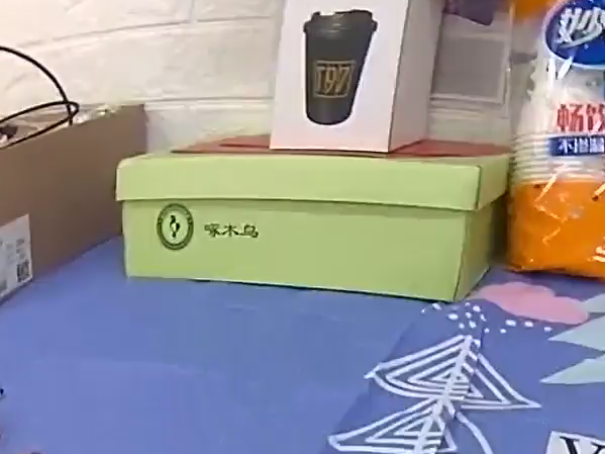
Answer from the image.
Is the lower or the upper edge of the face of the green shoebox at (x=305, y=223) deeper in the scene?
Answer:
The lower edge.
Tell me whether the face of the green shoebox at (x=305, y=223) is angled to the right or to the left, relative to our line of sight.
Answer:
To the left.
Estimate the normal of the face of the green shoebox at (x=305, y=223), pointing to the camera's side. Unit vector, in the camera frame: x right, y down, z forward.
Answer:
(-0.42, 0.21, -0.89)
